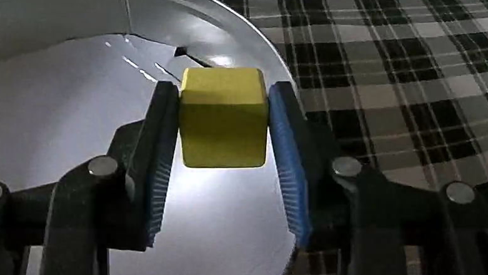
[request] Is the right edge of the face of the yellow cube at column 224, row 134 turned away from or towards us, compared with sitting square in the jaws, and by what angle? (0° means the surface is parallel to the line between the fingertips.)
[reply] Towards us by 2 deg
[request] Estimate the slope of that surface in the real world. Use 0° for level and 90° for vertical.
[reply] 71 deg
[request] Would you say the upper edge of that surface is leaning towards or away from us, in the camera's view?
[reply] Towards us
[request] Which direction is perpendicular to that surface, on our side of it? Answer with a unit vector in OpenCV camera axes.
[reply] x=0.03, y=0.56, z=-0.83
